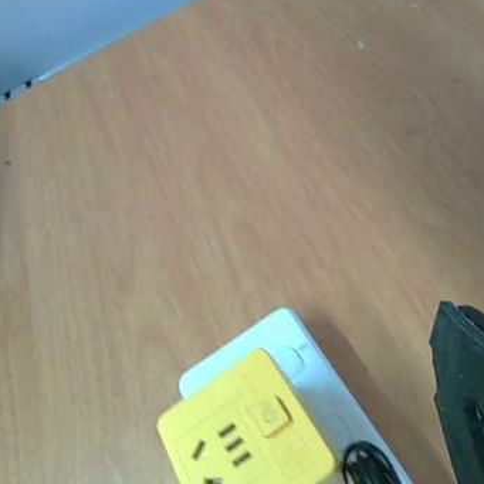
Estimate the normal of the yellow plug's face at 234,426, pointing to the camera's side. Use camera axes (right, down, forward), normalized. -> (-0.34, -0.51, -0.79)
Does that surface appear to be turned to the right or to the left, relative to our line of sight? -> to the left
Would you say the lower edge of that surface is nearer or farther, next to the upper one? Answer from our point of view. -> nearer
